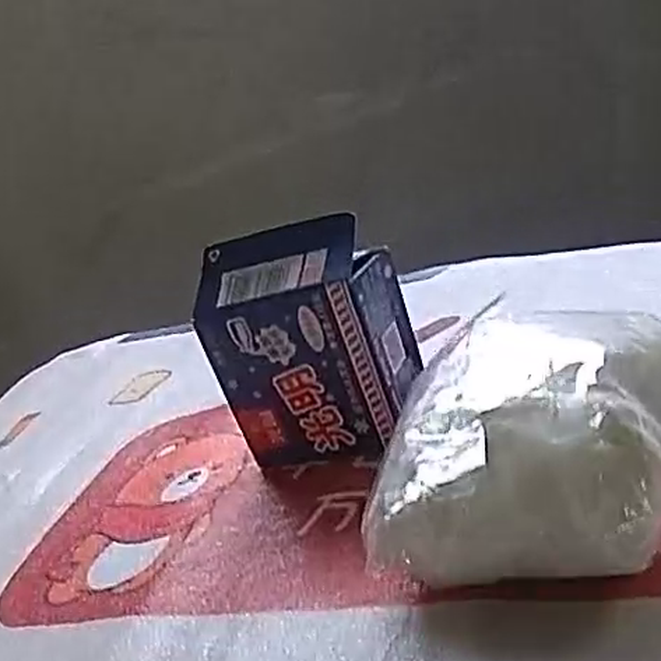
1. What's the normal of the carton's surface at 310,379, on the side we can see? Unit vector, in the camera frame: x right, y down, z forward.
(-0.37, 0.44, -0.82)
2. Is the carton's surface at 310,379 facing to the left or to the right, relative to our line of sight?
Left.
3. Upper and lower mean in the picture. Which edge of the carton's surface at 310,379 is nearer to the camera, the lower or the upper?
The upper edge.
